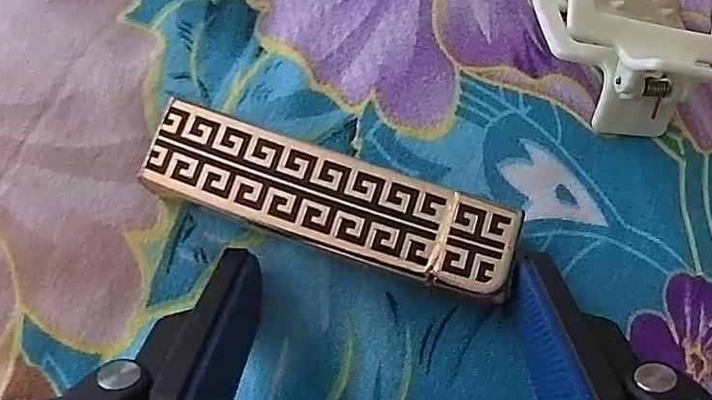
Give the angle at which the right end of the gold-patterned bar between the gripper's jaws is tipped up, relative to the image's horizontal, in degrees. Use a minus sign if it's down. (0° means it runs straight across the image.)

-19

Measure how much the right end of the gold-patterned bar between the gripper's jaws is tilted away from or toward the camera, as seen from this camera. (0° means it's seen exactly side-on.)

Toward by 5 degrees

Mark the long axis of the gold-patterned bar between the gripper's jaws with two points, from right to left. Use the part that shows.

[517, 264] and [153, 136]

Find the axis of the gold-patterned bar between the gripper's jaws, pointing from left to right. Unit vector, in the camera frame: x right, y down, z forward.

[0.94, 0.33, -0.05]

